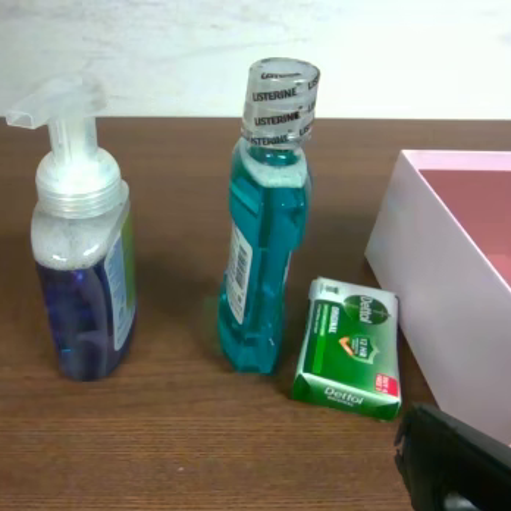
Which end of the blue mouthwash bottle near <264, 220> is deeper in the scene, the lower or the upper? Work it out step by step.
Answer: Ends: upper <283, 59>; lower <247, 372>
Axis, lower to upper (right, down, forward): [0.09, -0.85, -0.52]
Result: lower
